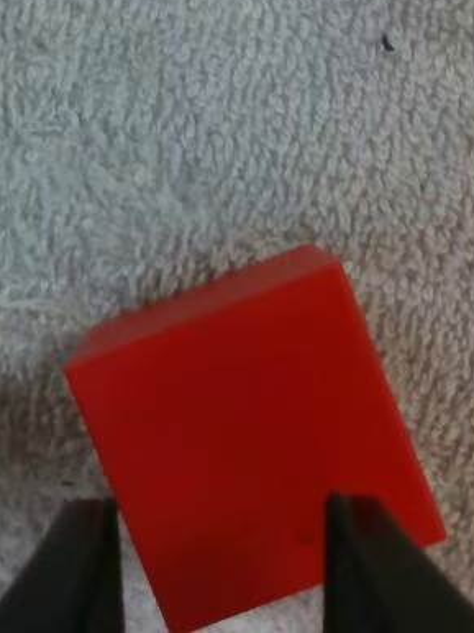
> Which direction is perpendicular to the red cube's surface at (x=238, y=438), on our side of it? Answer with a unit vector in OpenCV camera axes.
[0.05, 0.16, -0.99]
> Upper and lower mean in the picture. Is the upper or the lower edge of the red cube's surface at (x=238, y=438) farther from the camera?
lower
